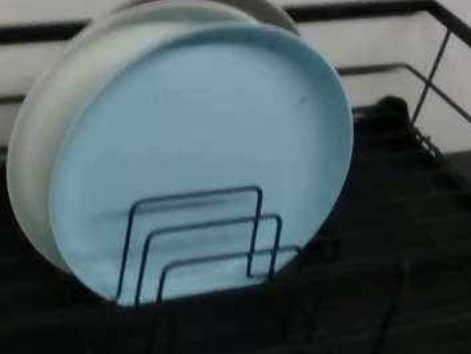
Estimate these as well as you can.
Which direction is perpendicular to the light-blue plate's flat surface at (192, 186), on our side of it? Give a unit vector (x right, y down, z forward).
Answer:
(0.36, 0.36, -0.86)
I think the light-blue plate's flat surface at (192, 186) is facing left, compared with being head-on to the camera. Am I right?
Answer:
no
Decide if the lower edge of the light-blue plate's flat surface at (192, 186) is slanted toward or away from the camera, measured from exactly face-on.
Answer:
away
